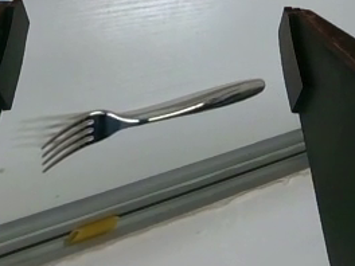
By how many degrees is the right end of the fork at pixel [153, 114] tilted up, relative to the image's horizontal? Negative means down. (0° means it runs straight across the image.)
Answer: 14
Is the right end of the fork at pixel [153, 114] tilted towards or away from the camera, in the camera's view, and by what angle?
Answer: away by 21 degrees
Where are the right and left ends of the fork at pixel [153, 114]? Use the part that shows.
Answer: [265, 85] and [37, 143]
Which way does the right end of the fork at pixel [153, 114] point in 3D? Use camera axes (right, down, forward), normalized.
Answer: x=0.89, y=-0.24, z=0.38
